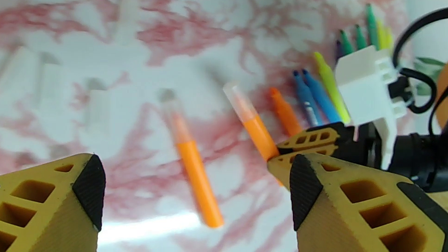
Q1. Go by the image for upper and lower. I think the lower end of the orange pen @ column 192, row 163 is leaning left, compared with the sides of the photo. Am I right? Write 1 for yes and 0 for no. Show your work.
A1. Ends: lower column 217, row 227; upper column 168, row 96
Result: 0

